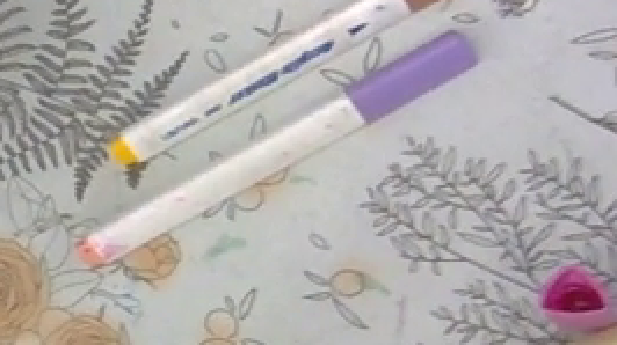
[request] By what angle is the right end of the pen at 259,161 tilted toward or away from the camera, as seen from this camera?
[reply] Toward by 5°
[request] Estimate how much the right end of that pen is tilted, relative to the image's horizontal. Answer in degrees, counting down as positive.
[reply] -29
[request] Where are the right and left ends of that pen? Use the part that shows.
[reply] 470,46 and 82,259
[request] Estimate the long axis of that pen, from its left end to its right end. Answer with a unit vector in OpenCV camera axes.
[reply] x=0.85, y=-0.52, z=-0.06
